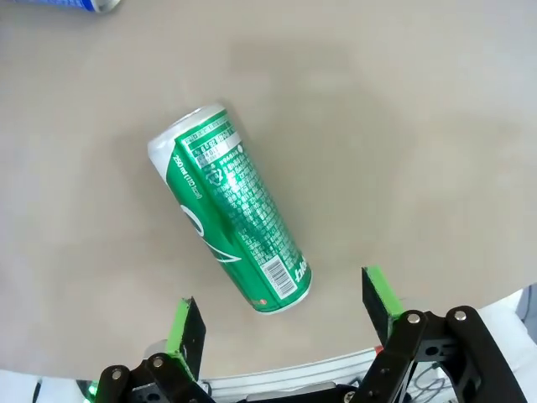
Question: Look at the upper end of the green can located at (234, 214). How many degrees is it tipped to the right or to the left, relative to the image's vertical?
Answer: left by 31 degrees

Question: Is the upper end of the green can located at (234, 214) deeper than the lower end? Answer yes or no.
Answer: no

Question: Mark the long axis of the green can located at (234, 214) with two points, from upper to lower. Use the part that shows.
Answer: (179, 119) and (292, 306)

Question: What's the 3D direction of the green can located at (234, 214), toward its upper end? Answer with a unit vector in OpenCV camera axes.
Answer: [-0.46, -0.83, -0.32]

